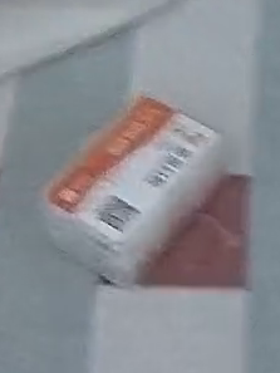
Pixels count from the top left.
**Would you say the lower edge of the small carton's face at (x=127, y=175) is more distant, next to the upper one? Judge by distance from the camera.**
No

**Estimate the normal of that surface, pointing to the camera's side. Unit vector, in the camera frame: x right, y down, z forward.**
[-0.07, -0.62, -0.78]

